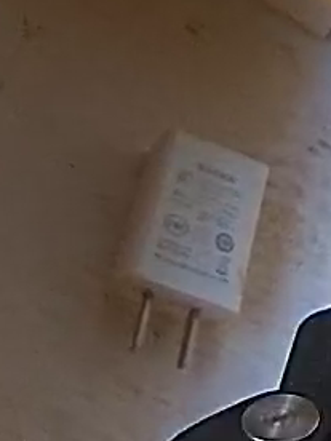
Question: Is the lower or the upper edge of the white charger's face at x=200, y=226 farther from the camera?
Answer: Upper

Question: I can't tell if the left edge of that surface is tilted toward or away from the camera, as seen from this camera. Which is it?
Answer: Toward

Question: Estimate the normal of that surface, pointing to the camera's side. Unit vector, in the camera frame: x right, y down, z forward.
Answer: [0.32, -0.26, -0.91]

